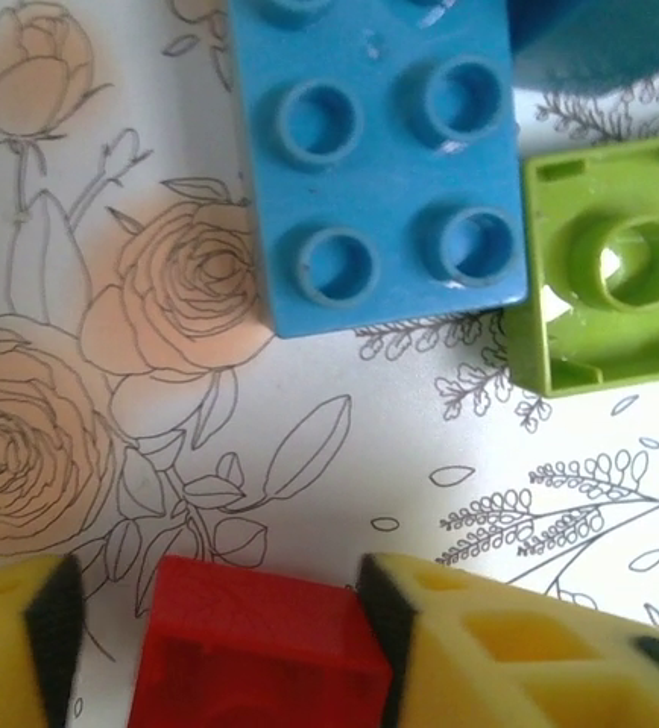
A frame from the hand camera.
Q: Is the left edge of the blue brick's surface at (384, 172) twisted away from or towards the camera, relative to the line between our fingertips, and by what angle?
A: Away by 2°
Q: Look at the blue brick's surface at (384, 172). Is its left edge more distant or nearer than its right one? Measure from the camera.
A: Nearer
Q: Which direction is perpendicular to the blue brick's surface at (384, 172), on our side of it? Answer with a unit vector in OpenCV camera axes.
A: (0.16, 0.14, -0.98)
